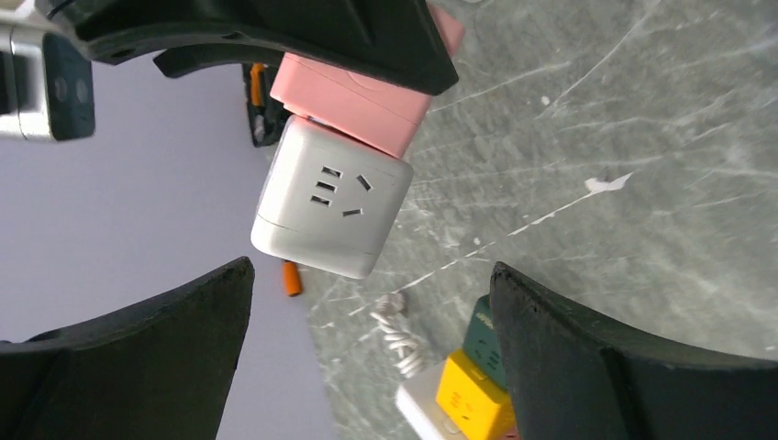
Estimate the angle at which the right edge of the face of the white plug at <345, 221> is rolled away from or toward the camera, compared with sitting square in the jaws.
Away by 16 degrees.

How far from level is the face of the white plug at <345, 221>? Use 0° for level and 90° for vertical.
69 degrees.

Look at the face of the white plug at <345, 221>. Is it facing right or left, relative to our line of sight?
Right.

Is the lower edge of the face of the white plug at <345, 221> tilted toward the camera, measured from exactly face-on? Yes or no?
No.

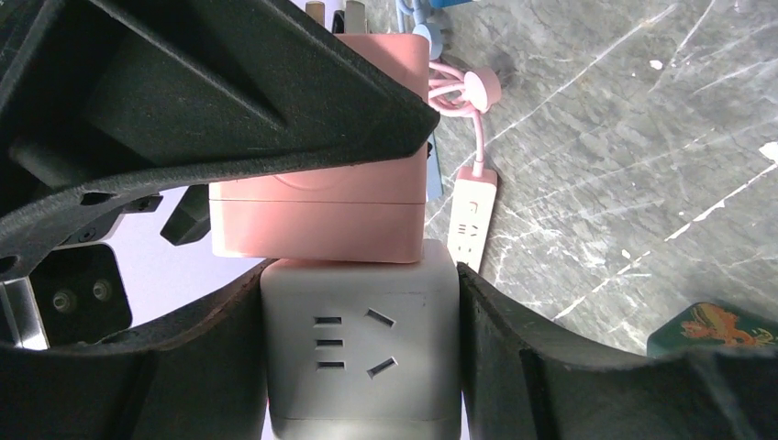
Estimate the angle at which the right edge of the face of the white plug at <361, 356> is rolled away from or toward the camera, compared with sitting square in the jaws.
Toward by 3 degrees.

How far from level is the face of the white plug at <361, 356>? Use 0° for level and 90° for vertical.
68 degrees.

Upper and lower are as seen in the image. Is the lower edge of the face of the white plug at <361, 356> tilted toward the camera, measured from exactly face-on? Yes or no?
No.

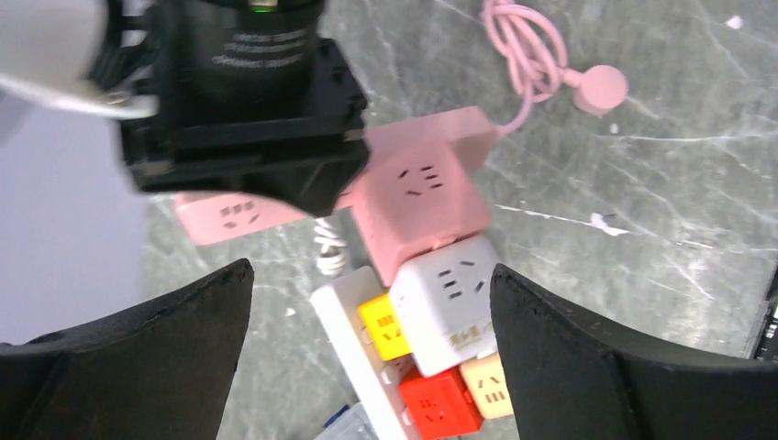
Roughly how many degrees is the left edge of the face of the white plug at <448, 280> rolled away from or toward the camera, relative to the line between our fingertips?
Toward by 5 degrees.

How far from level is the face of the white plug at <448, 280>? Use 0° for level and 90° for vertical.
43 degrees.

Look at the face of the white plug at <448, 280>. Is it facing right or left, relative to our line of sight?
Right.

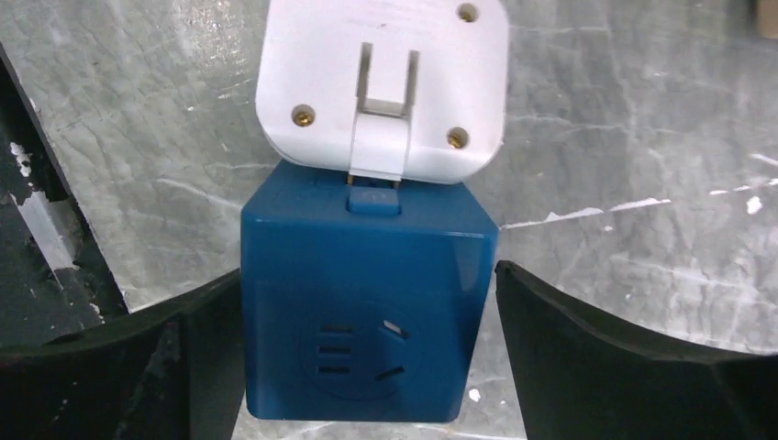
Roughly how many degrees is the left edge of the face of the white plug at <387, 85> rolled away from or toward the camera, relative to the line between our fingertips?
Toward by 7 degrees.

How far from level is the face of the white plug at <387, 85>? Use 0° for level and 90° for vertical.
26 degrees.

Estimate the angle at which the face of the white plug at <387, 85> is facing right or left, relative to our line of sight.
Right by 6 degrees.

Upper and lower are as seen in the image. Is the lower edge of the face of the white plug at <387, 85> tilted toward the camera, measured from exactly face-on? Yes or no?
Yes.

